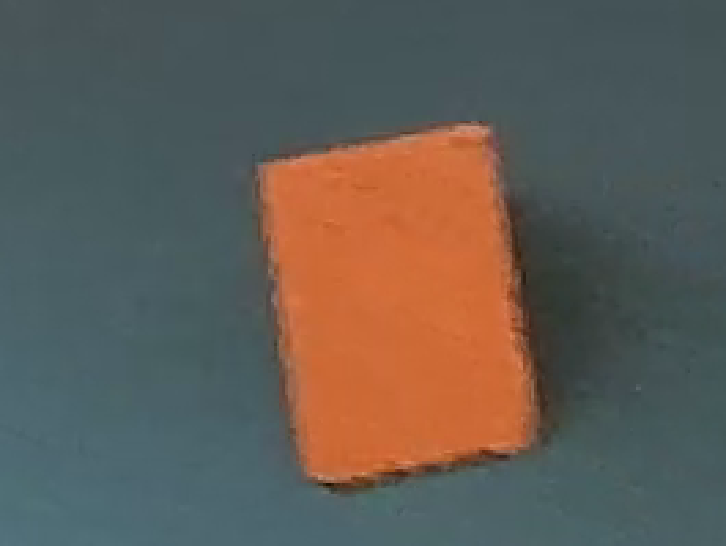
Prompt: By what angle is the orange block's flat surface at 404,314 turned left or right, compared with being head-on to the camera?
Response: 7 degrees left

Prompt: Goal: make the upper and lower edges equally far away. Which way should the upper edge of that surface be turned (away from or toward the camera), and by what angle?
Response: Turn it 5 degrees toward the camera

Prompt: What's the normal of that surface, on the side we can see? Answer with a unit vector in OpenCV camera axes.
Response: (-0.15, -0.11, -0.98)

